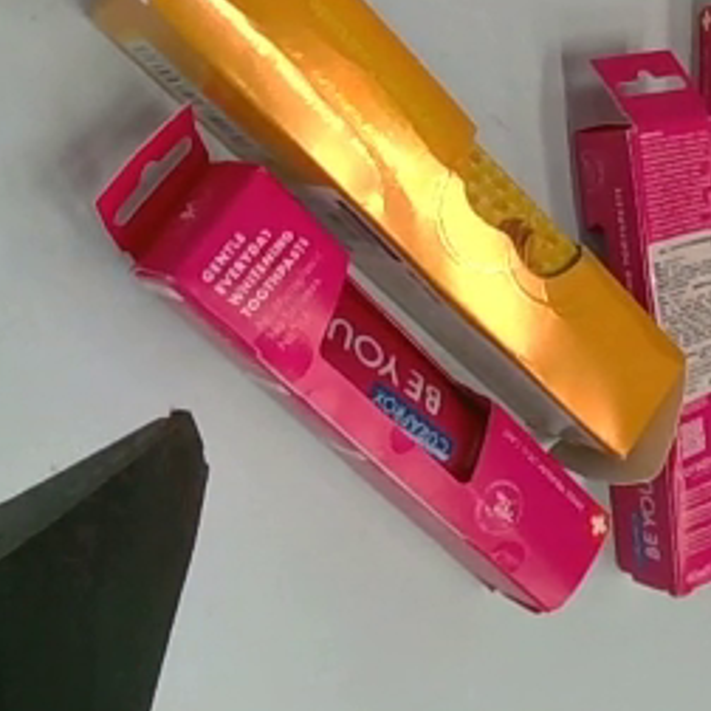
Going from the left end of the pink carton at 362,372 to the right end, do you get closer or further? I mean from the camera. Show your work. Ends: right 583,579; left 133,156
Axis, left to right (right, down, forward): (0.66, 0.63, 0.42)
Result: Further.
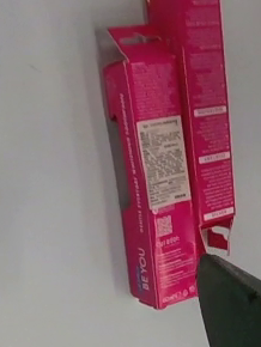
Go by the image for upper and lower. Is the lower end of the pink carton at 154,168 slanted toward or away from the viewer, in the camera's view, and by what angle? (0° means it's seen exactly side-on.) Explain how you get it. Ends: lower 171,307; upper 136,24
Axis, upper to lower (right, down, forward): (0.13, 0.98, 0.12)
Result: Away by 8 degrees.
